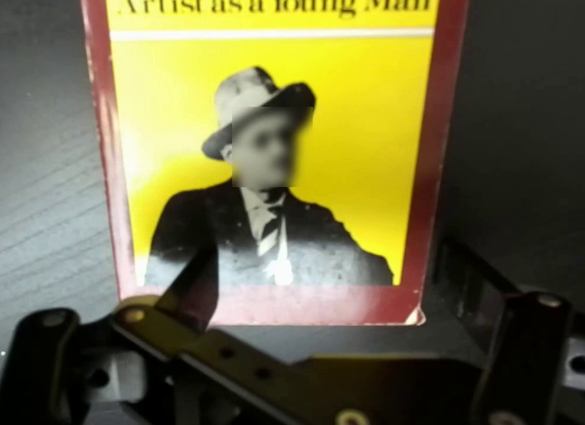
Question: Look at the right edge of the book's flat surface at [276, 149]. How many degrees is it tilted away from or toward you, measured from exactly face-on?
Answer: away from me by 4 deg

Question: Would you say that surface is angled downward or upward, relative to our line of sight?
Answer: downward

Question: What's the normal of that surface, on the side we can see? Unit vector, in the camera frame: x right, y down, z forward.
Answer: (0.10, 0.29, -0.95)

